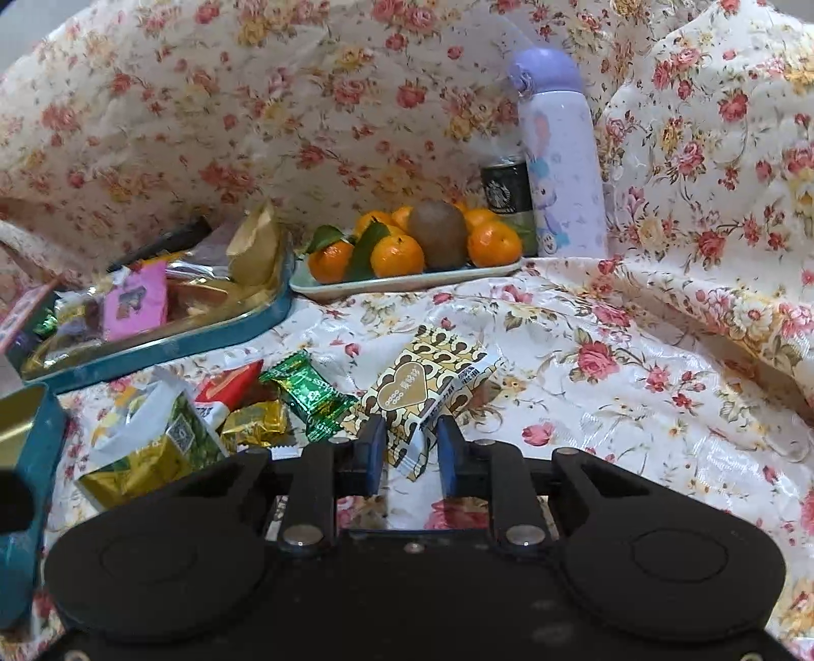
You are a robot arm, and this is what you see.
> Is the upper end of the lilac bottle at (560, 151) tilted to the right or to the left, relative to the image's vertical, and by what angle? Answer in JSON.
{"direction": "left", "degrees": 10}
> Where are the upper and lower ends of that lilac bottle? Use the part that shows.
(536, 45) and (575, 259)
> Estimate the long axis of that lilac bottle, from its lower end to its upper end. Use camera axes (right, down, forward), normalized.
x=-0.20, y=-0.93, z=-0.31
